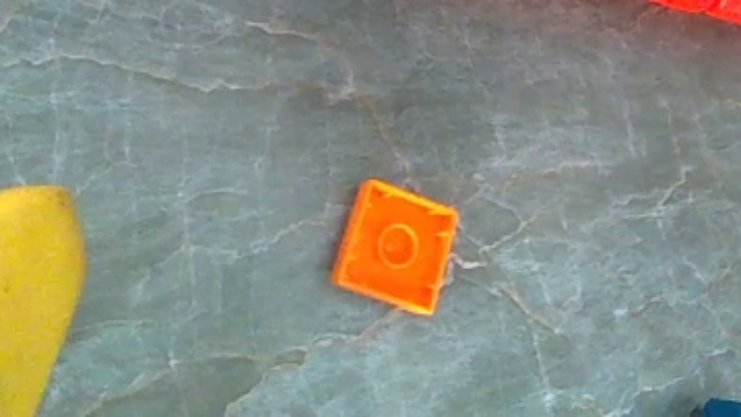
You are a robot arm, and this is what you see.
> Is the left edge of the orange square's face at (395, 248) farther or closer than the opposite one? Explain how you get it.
Normal (right, down, forward): x=0.31, y=-0.06, z=-0.95
Result: Closer.
